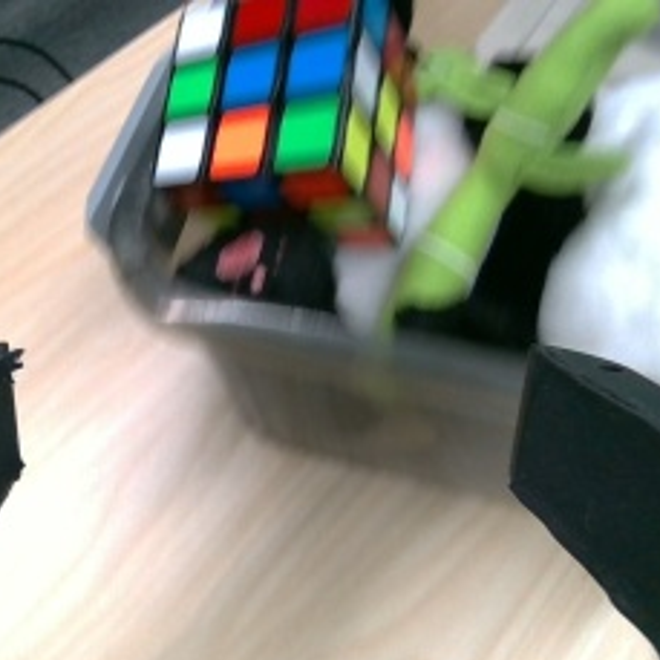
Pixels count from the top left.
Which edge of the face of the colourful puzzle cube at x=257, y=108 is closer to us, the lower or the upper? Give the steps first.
Normal (right, down, forward): x=-0.28, y=-0.25, z=-0.93
Result: The lower edge
